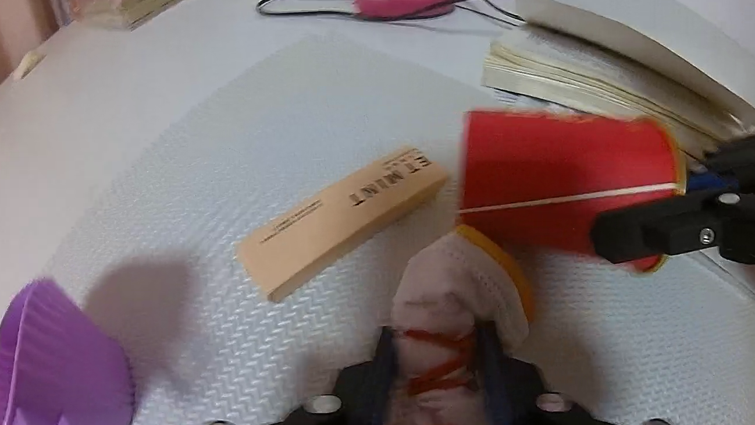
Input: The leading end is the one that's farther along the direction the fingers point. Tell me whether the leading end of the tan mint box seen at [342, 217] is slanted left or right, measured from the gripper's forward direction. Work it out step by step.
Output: Ends: right [439, 159]; left [249, 279]
Axis, left to right (right, down, forward): [0.80, -0.50, 0.33]
Fingers: [0.14, -0.15, 0.98]
Result: right
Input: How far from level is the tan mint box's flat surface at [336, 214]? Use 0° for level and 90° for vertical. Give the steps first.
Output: Normal (right, down, forward): [0.01, -0.55, -0.83]
Up: [-0.01, -0.60, -0.80]
Result: 4 degrees
